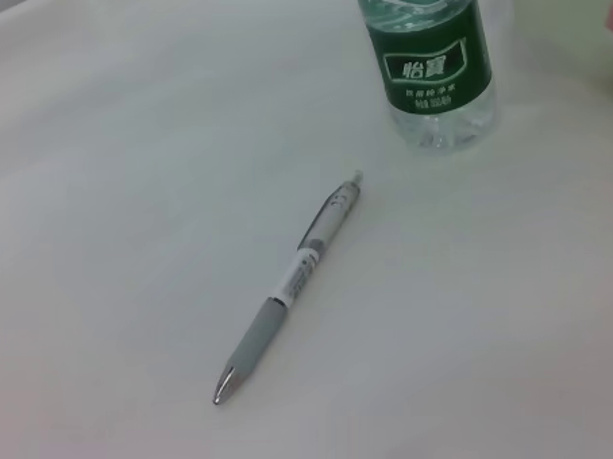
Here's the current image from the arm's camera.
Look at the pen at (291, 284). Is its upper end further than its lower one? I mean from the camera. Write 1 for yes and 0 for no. 1
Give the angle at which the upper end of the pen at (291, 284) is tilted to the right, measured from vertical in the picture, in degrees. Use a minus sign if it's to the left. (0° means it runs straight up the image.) 31
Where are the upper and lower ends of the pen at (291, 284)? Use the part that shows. (359, 171) and (217, 405)
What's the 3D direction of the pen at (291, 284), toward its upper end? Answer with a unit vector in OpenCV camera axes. [0.44, -0.69, 0.57]
